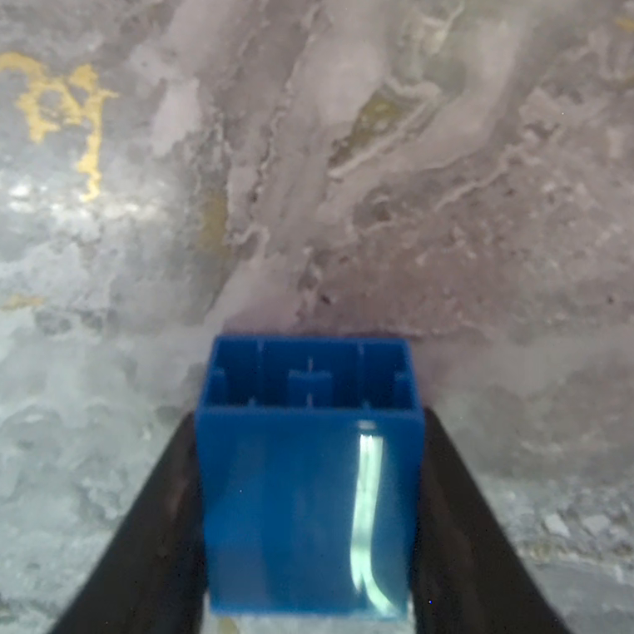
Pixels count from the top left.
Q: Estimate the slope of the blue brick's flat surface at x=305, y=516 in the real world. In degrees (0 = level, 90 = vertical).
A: 8 degrees
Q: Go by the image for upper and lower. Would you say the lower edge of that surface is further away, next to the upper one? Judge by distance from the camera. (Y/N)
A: Y
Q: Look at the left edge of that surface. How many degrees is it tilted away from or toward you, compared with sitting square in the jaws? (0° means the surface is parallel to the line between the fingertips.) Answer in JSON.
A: {"direction": "away", "degrees": 1}
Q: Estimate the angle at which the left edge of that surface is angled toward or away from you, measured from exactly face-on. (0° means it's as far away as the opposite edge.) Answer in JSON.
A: {"direction": "away", "degrees": 1}
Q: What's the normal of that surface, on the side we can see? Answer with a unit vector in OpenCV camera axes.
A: [0.01, 0.48, -0.88]
